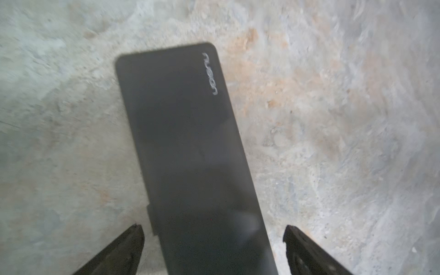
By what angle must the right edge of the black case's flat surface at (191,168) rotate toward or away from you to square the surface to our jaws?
Turn it 12° toward me

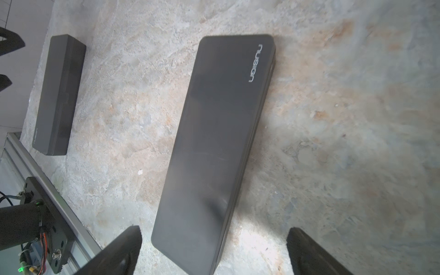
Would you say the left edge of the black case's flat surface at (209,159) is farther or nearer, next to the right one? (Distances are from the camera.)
Farther

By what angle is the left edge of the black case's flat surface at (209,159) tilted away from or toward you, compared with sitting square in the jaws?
25° away

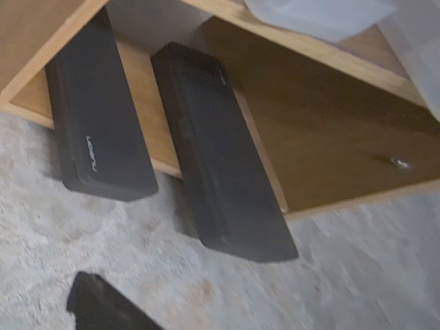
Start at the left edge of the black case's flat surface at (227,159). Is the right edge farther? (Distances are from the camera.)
Yes

